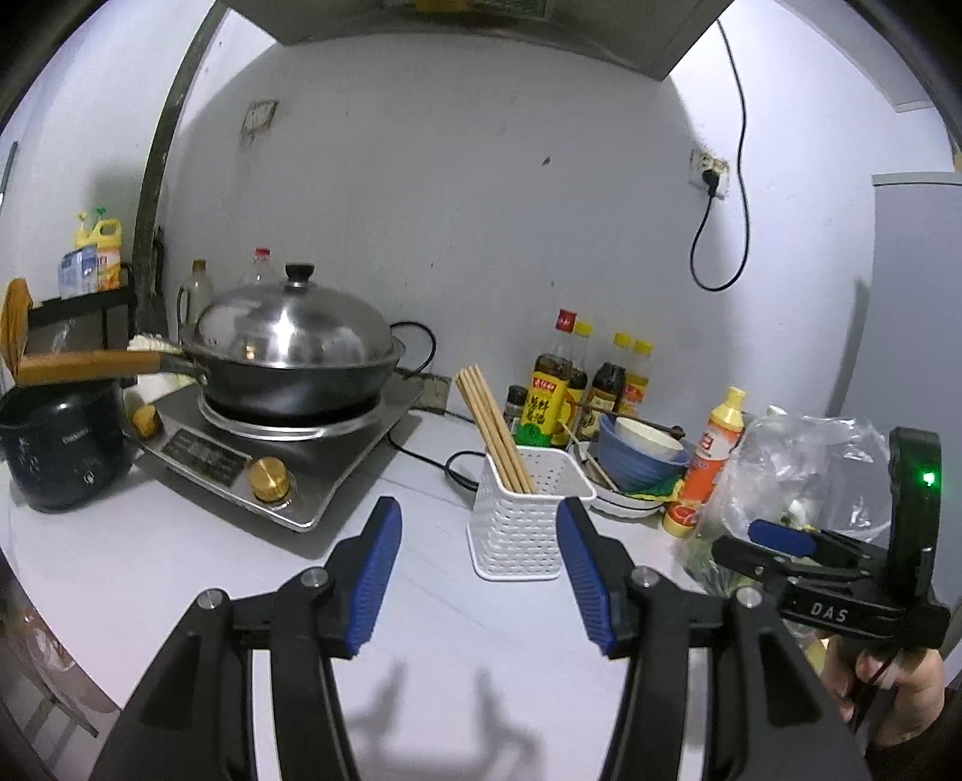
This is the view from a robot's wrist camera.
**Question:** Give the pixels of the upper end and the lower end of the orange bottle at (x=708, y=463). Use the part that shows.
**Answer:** (x=739, y=389) and (x=670, y=533)

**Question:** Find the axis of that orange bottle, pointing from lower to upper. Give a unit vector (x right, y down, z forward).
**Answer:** x=0.24, y=-0.93, z=-0.29

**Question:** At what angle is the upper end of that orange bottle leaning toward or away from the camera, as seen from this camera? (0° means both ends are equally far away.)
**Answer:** 15 degrees toward

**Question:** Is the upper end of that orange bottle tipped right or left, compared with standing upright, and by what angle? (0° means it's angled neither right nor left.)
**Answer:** 1 degree right

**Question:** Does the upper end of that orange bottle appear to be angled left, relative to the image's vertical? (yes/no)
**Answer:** no

